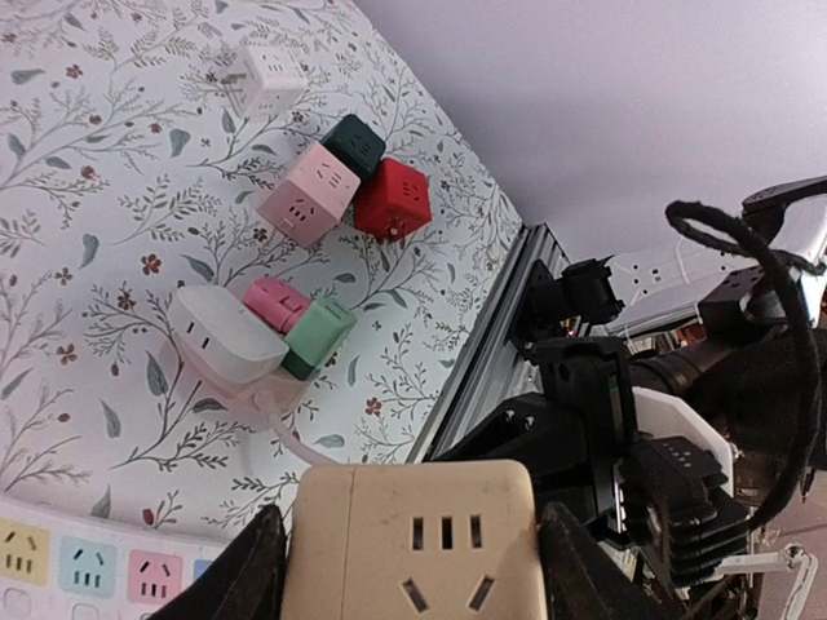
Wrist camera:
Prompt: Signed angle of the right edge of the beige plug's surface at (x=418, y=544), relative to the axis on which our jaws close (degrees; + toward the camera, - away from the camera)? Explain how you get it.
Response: Normal (right, down, forward): x=0.00, y=-0.60, z=-0.80
Line between the fingertips: x=1.00, y=0.00, z=0.01
Result: 0

